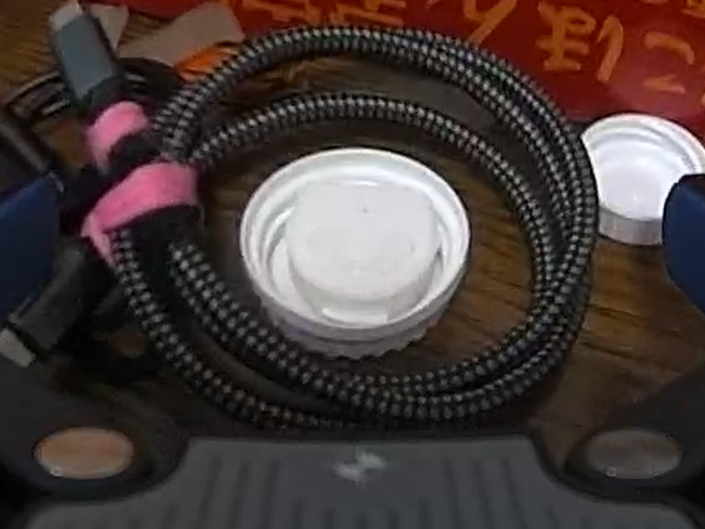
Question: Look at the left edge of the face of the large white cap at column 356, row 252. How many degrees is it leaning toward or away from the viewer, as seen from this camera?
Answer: away by 1°

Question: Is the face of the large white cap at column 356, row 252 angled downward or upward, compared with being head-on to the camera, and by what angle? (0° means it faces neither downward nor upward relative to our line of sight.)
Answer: up by 33°

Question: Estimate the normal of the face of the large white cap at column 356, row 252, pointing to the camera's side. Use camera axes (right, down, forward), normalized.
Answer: (-0.01, -0.53, -0.85)

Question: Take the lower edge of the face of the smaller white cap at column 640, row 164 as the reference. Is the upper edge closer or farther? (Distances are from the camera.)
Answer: farther

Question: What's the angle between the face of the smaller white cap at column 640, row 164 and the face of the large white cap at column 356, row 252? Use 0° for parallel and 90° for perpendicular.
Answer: 2°

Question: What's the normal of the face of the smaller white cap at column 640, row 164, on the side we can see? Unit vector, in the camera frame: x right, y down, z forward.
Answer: (-0.05, -0.53, -0.85)

